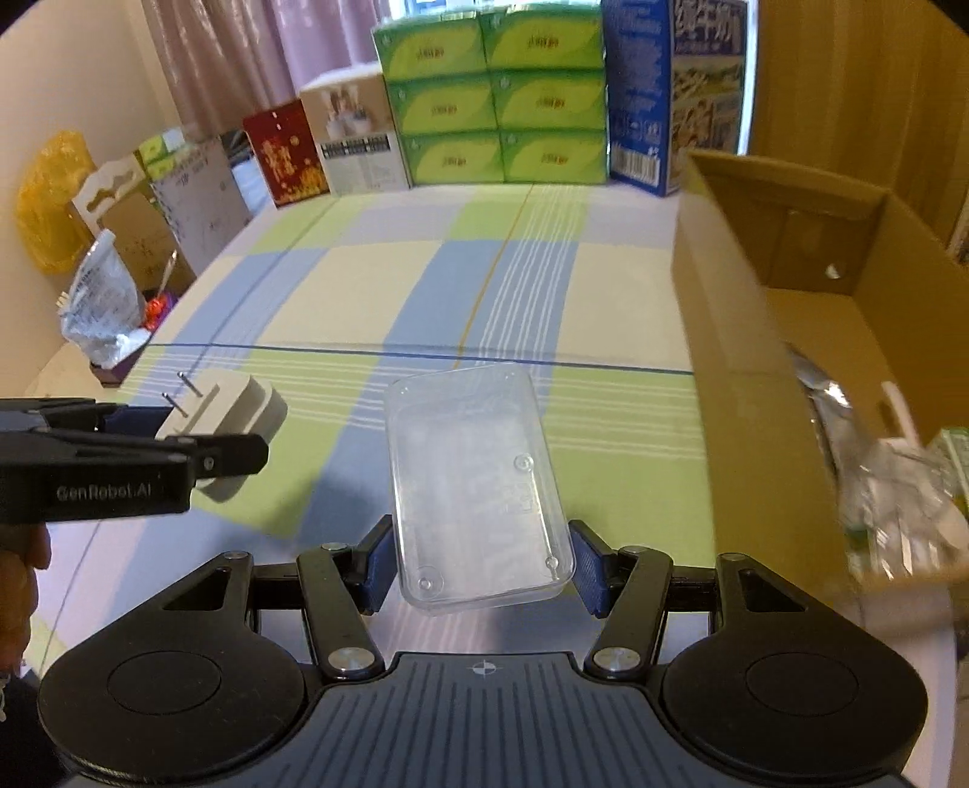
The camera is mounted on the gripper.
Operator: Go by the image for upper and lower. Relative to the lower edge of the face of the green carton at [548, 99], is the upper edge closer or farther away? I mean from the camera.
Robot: closer
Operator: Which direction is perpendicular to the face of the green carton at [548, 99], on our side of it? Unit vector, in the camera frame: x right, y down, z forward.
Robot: x=-0.22, y=0.78, z=-0.58
